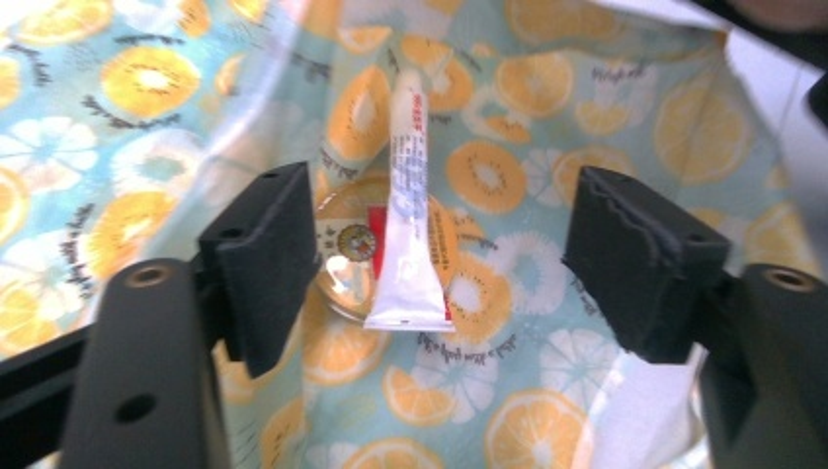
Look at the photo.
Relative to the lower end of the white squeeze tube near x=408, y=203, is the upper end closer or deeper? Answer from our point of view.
deeper
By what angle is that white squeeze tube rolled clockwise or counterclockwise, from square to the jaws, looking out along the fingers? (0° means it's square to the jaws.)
0°
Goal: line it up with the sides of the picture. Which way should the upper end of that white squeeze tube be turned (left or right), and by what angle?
0°
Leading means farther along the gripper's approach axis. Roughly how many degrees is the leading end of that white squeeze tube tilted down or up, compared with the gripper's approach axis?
up by 50°
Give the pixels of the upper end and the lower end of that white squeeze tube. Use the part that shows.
x=408, y=69 and x=408, y=331
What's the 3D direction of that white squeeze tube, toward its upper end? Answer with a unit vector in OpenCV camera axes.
x=0.00, y=-0.93, z=0.38
